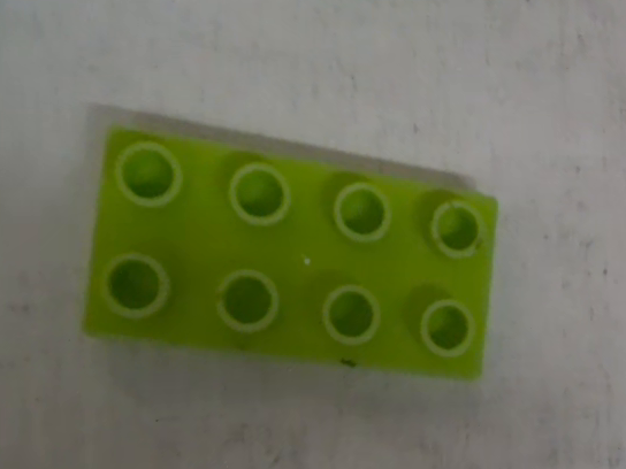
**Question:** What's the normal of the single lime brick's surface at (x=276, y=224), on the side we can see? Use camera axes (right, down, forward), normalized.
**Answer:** (0.02, -0.19, -0.98)

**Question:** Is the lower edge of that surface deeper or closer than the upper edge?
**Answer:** Closer

